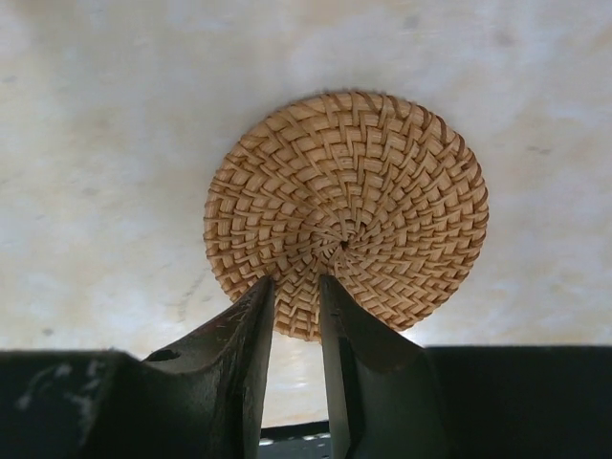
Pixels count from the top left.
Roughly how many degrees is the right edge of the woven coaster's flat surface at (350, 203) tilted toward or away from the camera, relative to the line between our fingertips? 1 degree toward
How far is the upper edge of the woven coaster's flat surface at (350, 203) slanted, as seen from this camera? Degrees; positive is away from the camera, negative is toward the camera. -22
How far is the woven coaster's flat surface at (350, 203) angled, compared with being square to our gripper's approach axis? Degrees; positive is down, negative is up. -24
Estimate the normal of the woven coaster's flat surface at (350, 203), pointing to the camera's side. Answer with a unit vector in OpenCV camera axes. [0.00, 0.43, -0.90]
